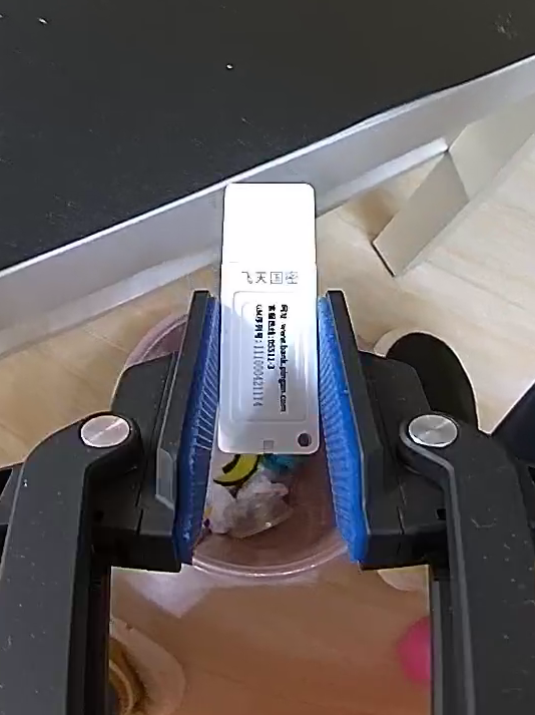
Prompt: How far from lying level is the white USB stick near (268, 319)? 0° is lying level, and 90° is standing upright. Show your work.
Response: Ends: upper (264, 184); lower (273, 454)
Axis, lower to upper (right, down, forward): [-0.03, -0.99, 0.10]
Up: [0.21, -0.25, -0.94]
Result: 9 degrees

